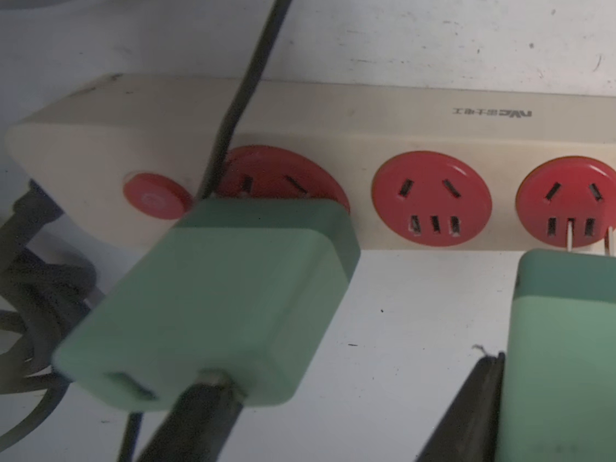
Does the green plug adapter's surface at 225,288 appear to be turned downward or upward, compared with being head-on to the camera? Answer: Up.
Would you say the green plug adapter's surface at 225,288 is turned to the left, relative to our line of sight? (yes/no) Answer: Yes.
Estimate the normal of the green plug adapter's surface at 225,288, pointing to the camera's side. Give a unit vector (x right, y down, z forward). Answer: [-0.25, -0.67, -0.69]
